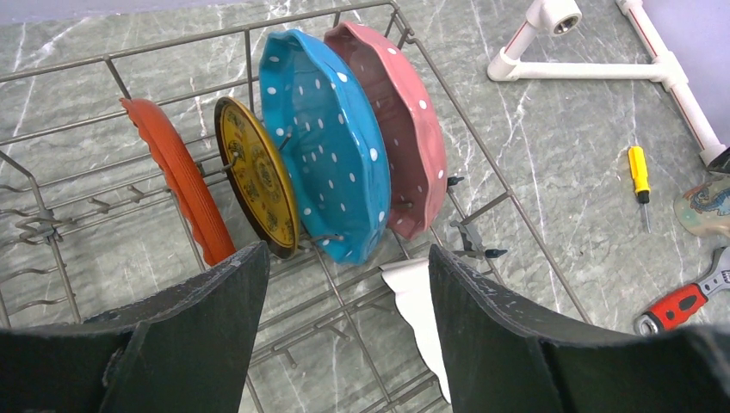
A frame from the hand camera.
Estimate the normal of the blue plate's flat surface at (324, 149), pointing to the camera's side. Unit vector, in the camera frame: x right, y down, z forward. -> (-0.85, 0.33, -0.42)
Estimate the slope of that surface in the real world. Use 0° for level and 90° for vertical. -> 86 deg
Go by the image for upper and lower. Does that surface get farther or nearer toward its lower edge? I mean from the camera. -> farther
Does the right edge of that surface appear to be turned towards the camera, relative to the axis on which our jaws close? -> yes
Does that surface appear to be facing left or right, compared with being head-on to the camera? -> left
